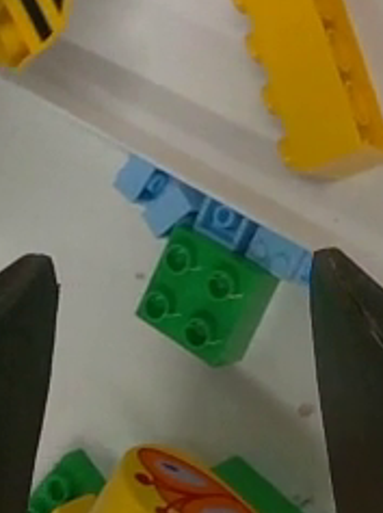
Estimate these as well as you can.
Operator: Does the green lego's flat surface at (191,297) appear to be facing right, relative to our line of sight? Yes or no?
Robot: no
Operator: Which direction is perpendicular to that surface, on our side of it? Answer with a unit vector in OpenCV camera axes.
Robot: x=-0.46, y=0.02, z=-0.89
